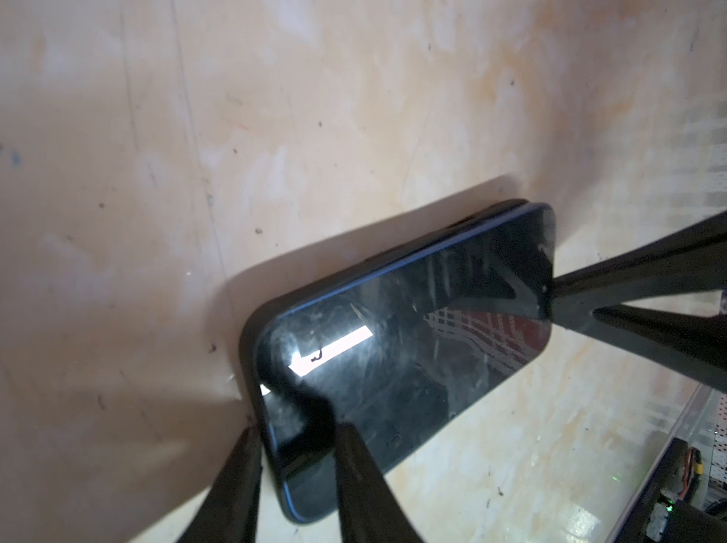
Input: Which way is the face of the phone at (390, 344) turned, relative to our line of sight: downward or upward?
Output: Down.
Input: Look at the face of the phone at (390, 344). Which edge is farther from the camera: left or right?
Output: Right.
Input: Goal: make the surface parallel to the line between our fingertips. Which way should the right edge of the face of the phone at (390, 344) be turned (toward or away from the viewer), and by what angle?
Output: Turn it toward the viewer by 25°.
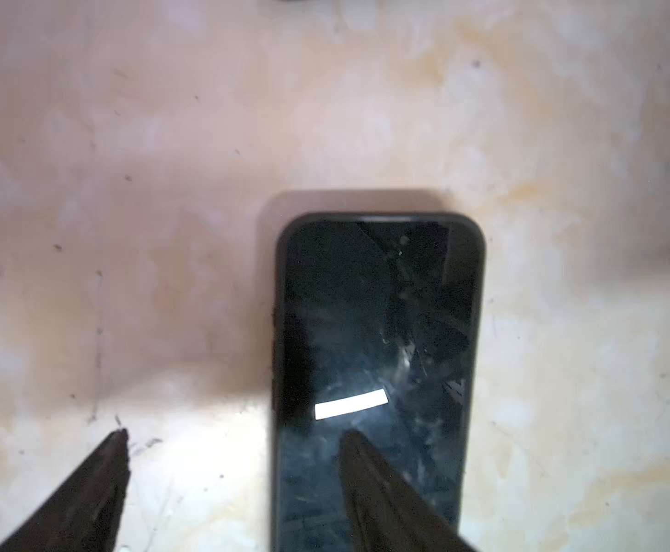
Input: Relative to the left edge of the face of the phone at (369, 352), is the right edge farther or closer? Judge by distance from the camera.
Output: Farther.
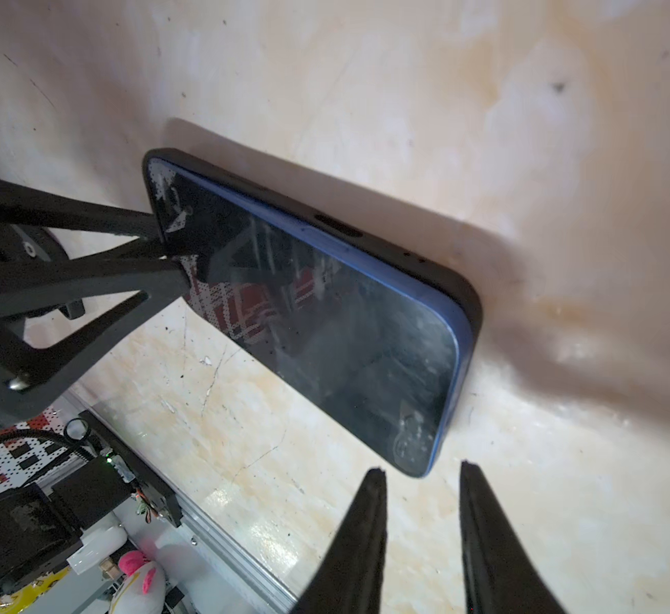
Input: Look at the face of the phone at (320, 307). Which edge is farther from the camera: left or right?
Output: Left.
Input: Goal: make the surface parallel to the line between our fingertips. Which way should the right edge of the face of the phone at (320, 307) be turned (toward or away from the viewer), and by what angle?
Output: Turn it away from the viewer by 31°.
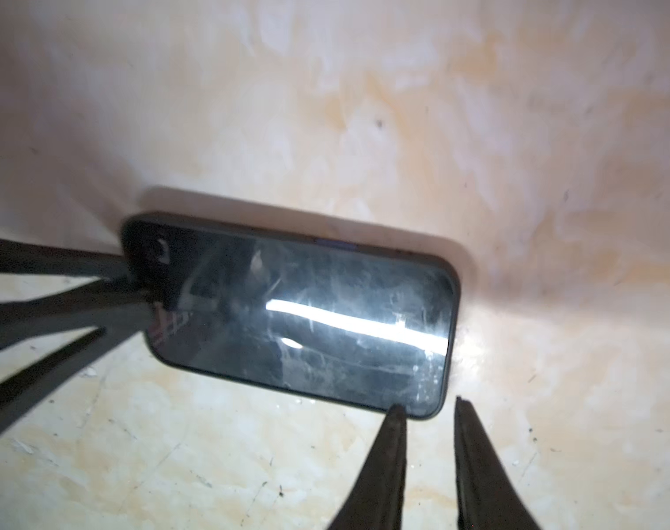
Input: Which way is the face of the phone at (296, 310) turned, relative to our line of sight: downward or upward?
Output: Down.
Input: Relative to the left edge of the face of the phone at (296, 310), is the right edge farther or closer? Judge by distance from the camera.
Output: Closer.
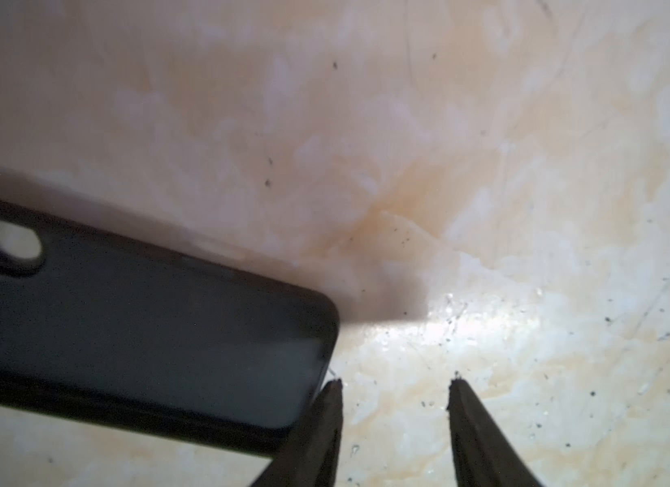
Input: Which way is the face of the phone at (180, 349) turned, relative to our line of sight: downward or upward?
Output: Down.
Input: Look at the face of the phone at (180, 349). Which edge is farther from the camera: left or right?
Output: Left.
